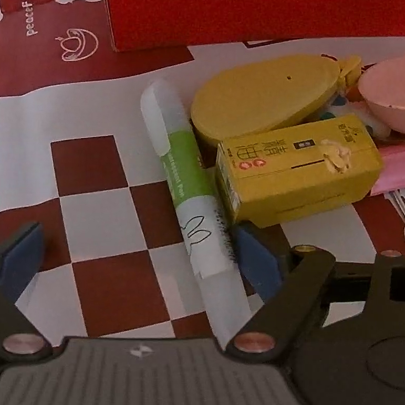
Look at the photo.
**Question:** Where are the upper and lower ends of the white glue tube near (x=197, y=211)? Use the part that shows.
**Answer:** (x=155, y=80) and (x=236, y=342)

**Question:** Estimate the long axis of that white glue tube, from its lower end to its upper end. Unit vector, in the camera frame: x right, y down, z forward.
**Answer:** x=-0.28, y=-0.87, z=0.39

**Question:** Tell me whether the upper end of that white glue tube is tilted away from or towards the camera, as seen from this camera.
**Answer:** Away from the camera.

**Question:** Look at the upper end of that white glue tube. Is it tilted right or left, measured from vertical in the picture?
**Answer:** Left.

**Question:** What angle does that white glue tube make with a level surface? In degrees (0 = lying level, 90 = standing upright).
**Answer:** 2 degrees.

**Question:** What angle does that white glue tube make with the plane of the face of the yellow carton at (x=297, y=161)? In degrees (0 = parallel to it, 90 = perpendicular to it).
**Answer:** 0 degrees.

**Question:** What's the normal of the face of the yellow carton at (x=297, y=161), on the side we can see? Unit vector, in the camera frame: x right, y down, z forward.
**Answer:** x=0.06, y=-0.42, z=-0.90

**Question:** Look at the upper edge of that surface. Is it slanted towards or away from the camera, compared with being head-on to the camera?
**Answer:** Away from the camera.

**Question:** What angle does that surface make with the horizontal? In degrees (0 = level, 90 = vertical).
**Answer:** 3 degrees.

